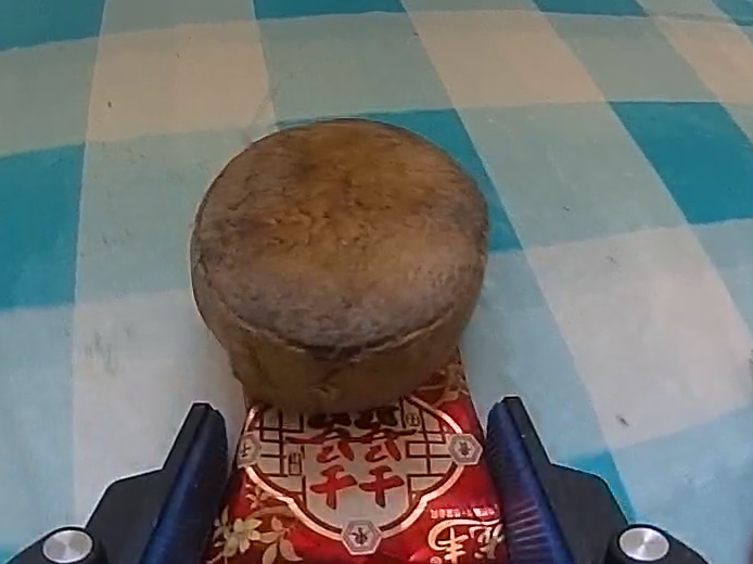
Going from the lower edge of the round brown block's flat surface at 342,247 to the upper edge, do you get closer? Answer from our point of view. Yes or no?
No.
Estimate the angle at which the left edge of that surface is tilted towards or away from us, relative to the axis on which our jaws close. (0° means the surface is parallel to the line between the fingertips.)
0°.
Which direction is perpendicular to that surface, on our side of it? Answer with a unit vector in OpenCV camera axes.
(0.03, -0.60, -0.80)
